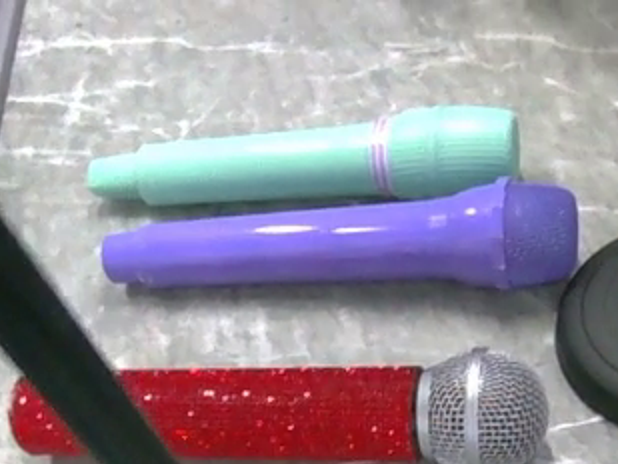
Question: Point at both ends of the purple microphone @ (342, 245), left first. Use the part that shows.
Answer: (102, 261) and (577, 230)

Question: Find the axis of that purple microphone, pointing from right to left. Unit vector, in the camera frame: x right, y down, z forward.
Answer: [-0.92, 0.08, 0.38]

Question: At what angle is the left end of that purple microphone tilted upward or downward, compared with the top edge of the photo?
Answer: downward by 4°

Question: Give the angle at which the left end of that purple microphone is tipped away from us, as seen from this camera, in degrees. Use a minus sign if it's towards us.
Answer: 22

